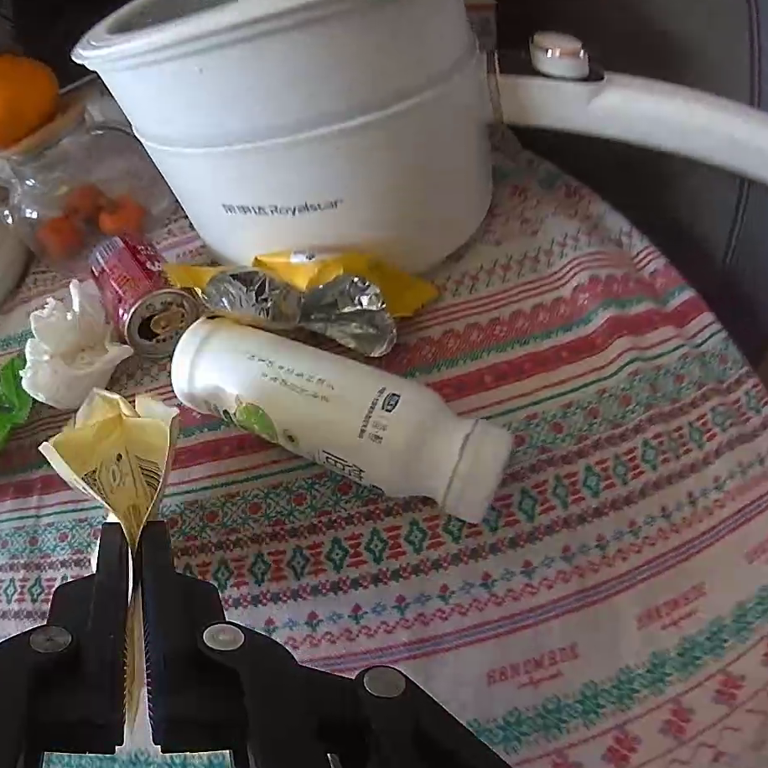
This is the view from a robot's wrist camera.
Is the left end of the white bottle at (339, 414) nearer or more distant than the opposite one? More distant.
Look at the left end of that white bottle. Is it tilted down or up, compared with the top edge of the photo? Up.
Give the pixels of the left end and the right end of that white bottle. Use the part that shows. (175, 349) and (499, 483)
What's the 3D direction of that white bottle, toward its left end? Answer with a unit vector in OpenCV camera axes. (-0.90, -0.32, 0.28)
